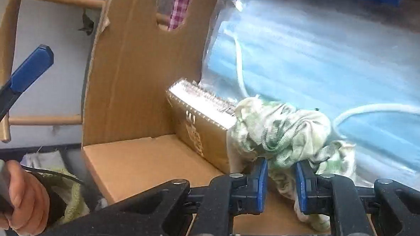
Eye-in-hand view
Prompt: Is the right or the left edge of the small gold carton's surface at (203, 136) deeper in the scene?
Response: Left

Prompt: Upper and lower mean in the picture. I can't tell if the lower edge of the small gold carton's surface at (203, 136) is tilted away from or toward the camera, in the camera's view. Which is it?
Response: Away

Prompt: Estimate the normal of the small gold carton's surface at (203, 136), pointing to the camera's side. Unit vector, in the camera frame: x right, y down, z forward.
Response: (-0.75, 0.43, -0.51)

